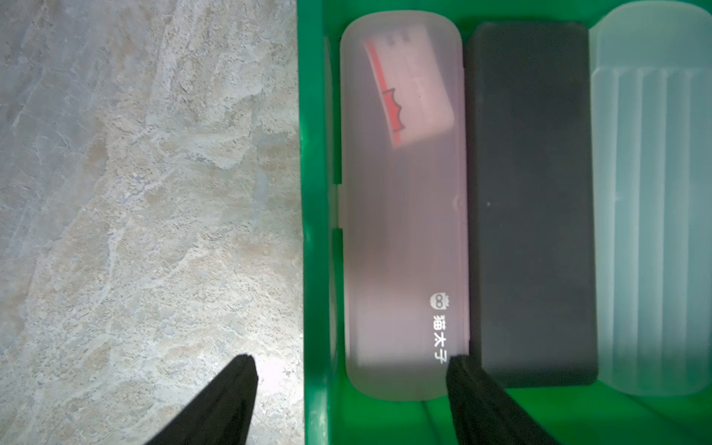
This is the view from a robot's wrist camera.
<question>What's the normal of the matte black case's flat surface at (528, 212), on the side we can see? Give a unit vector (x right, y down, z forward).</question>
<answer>x=0.00, y=-0.03, z=-1.00</answer>
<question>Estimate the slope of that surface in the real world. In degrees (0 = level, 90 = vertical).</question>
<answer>1 degree</answer>
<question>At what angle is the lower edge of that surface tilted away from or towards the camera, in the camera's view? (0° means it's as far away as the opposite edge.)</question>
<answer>towards by 4 degrees</answer>
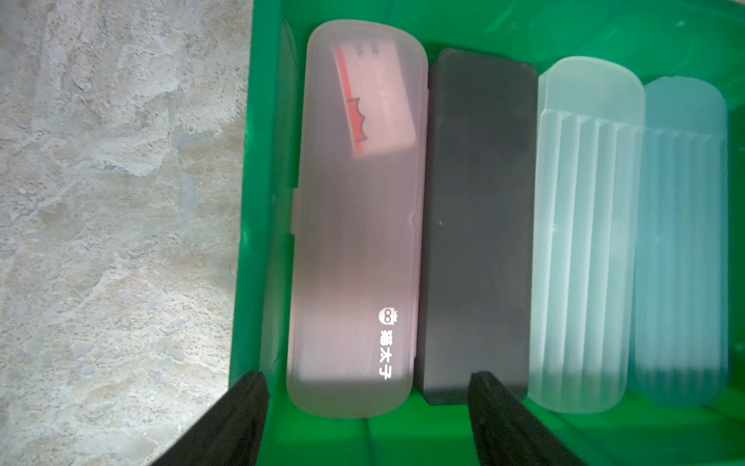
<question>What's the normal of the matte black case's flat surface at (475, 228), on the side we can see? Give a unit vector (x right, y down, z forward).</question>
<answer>x=0.15, y=-0.03, z=-0.99</answer>
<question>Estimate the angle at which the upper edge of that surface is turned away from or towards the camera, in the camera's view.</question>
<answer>away by 3 degrees</answer>
